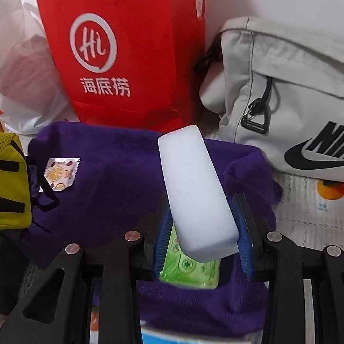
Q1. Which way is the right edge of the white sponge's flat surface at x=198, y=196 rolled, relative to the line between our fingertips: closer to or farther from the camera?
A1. Closer.

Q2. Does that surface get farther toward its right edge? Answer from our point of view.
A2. No.

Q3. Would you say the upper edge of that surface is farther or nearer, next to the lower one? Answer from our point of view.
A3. Farther.

